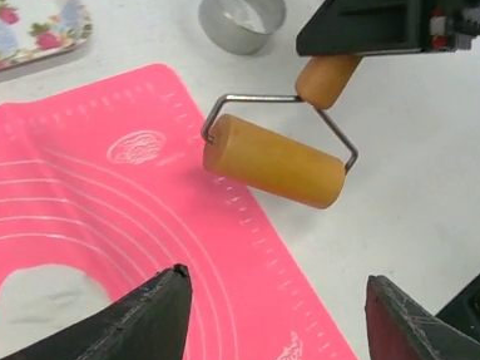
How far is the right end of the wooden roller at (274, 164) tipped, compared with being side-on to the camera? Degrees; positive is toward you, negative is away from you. -22
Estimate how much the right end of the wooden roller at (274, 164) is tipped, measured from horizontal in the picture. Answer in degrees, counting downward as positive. 22
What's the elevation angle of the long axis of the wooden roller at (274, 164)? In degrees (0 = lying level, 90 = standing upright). 1°
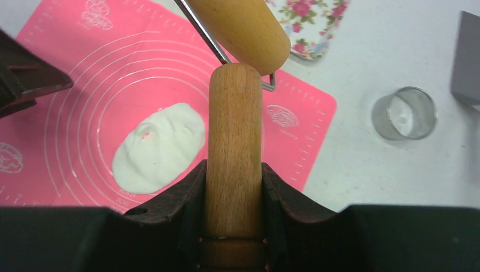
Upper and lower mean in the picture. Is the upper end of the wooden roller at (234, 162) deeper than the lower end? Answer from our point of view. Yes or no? yes
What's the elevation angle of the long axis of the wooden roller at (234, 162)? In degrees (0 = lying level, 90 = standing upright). 15°
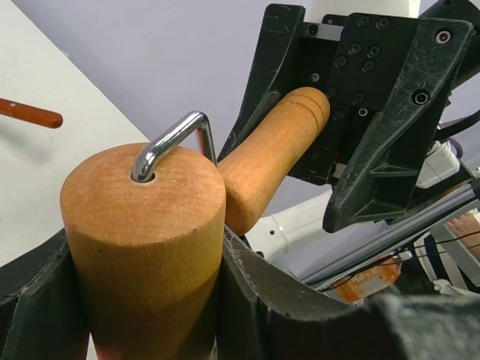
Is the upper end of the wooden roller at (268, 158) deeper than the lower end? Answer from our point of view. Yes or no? yes
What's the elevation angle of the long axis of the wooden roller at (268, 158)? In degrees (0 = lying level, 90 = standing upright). 14°
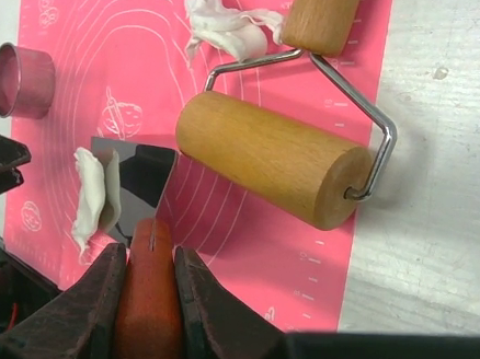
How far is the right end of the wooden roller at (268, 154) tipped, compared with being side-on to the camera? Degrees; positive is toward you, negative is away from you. 35
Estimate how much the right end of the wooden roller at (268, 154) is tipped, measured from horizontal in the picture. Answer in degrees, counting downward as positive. 27
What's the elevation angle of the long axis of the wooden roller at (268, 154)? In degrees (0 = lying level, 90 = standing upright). 2°
